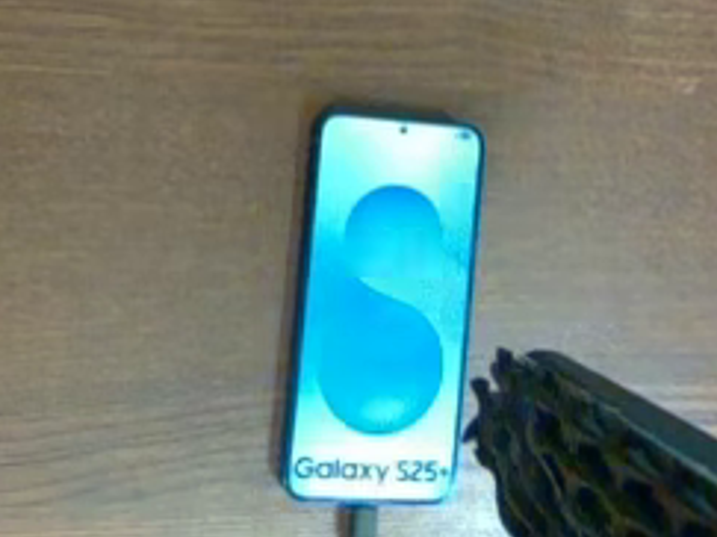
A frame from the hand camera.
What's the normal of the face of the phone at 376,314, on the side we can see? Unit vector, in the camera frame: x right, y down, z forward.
(0.43, 0.17, -0.88)
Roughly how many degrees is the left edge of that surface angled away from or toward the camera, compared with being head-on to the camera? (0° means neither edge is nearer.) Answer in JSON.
{"direction": "toward", "degrees": 27}
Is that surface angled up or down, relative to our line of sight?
Down
